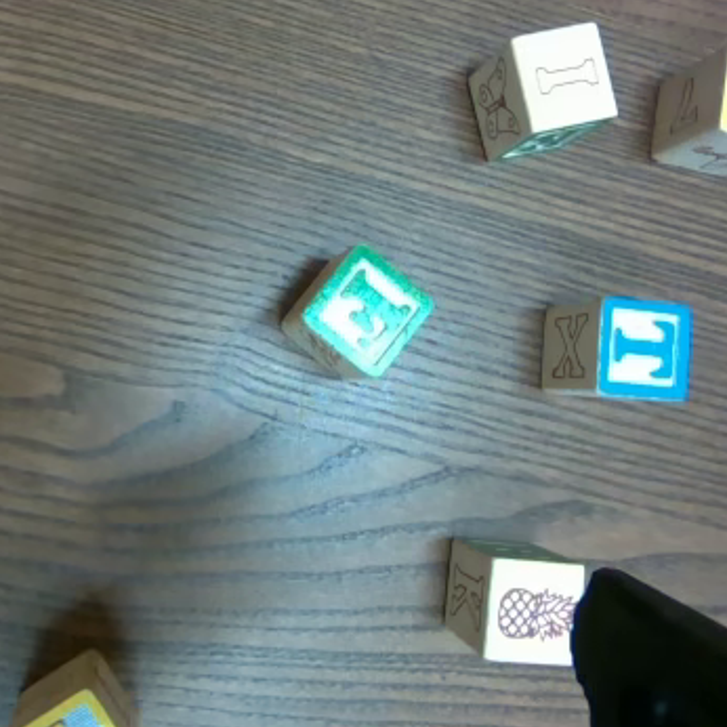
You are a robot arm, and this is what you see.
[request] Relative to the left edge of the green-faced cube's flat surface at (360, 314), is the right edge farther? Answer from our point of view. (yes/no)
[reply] Yes.
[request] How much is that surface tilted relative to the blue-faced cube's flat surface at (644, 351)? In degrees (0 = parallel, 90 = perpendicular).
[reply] 2°.
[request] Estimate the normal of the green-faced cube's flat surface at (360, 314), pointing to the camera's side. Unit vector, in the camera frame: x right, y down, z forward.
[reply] (0.29, -0.03, -0.96)
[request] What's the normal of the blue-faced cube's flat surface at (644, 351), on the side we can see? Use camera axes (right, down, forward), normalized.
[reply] (0.30, -0.05, -0.95)
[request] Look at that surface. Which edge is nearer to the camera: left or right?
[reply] Left.
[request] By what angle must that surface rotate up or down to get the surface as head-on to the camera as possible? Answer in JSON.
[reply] {"turn": "down", "degrees": 5}
